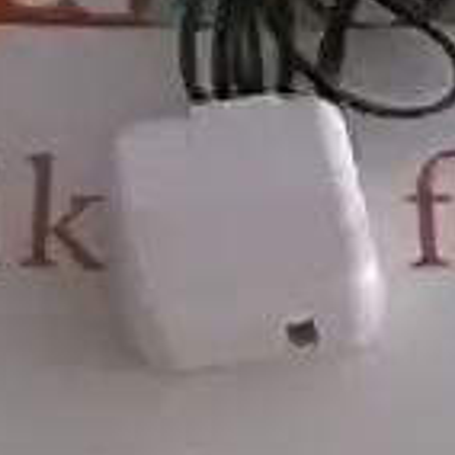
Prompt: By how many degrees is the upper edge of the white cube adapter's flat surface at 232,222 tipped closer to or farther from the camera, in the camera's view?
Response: Farther by 23 deg.

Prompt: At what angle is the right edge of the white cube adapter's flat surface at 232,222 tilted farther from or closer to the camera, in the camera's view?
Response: Closer by 4 deg.

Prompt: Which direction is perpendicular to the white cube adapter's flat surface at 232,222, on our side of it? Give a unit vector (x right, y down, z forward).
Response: (-0.06, -0.38, -0.92)

